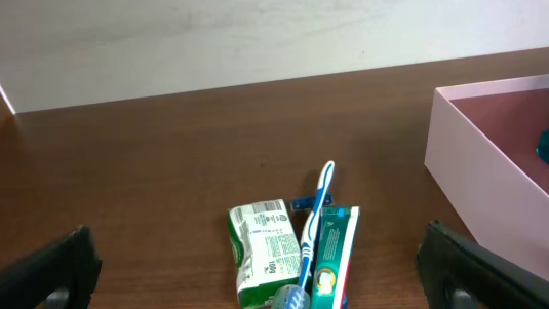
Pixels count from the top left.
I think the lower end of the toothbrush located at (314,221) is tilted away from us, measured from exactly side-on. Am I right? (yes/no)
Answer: no
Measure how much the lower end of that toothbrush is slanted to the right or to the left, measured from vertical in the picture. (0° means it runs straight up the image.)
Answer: 14° left
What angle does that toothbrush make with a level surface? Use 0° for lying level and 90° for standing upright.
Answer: 2°
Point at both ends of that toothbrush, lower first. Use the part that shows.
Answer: (298,287) and (328,160)
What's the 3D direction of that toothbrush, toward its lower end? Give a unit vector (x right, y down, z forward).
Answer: [-0.27, 0.56, -0.78]
